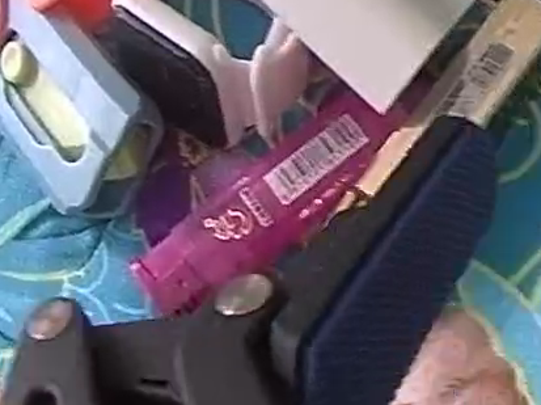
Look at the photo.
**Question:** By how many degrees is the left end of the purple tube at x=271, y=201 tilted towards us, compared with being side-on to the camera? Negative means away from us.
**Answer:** 0

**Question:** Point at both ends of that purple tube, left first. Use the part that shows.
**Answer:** x=156, y=308 and x=391, y=96

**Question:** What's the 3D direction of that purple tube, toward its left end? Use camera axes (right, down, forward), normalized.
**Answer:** [-0.76, 0.65, 0.00]

